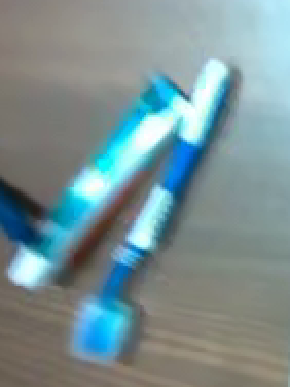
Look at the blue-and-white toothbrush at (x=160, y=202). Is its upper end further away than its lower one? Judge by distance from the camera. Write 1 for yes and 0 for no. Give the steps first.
Ends: upper (x=229, y=65); lower (x=81, y=358)
Axis, lower to upper (right, down, forward): (0.35, -0.84, -0.42)
Result: 0
